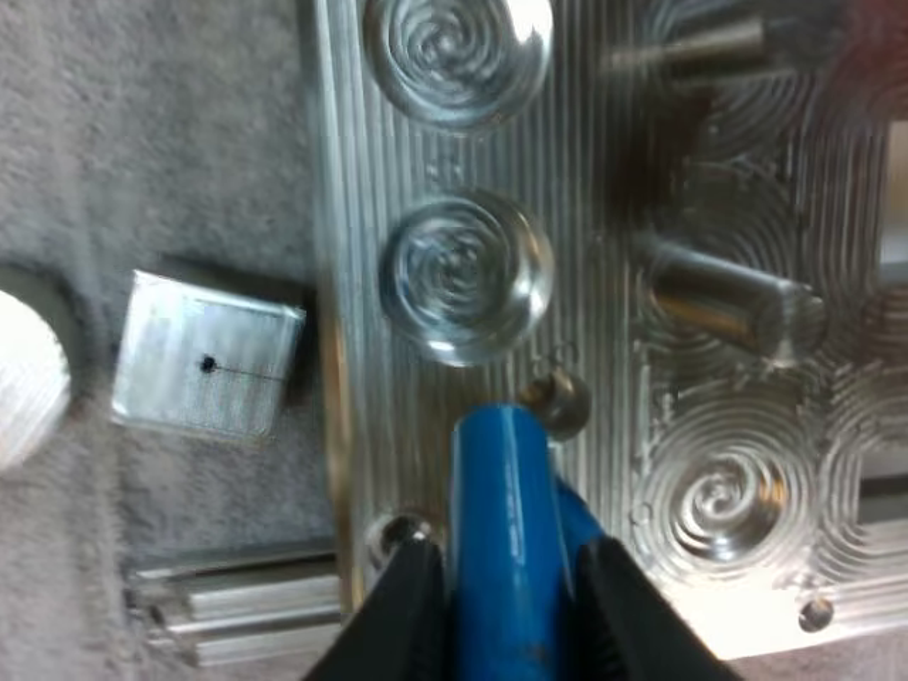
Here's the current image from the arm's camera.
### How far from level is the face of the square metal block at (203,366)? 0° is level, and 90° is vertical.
1 degree.

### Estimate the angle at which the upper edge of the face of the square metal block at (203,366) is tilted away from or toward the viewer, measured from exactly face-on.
Toward the viewer by 14 degrees.

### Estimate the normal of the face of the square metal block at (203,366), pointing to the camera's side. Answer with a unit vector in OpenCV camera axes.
x=0.19, y=0.21, z=-0.96

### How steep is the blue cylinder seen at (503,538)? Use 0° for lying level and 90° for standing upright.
72 degrees.

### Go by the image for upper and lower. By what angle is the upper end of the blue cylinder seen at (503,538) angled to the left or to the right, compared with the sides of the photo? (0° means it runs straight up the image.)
To the left by 1 degree.

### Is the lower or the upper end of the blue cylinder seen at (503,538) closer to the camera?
The lower end.

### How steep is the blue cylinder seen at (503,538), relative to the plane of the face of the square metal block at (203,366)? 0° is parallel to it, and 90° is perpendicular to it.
71 degrees.

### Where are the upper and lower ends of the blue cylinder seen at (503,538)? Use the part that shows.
(501,406) and (505,680)

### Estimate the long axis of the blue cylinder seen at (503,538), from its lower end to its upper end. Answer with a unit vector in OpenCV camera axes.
x=0.04, y=-0.44, z=0.90

